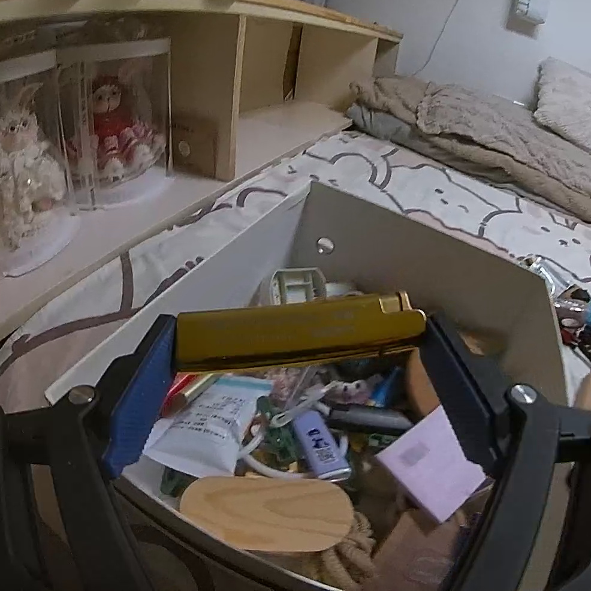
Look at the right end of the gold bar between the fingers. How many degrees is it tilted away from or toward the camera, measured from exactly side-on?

0 degrees

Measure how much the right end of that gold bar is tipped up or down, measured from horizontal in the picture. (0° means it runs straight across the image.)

6 degrees up

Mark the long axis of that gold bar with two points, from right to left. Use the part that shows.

[425, 317] and [173, 343]

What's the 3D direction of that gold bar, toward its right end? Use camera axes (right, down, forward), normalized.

x=0.99, y=-0.10, z=0.00

